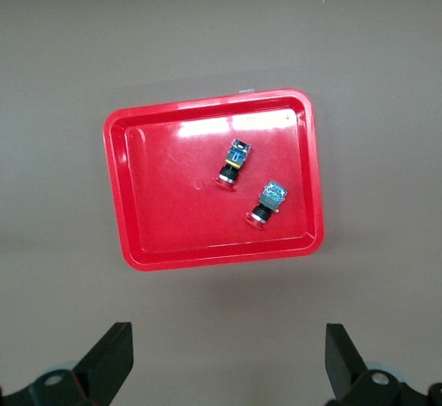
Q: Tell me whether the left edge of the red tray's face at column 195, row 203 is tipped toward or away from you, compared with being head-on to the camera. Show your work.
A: Normal (right, down, forward): [-0.12, 0.11, -0.99]
Result: away
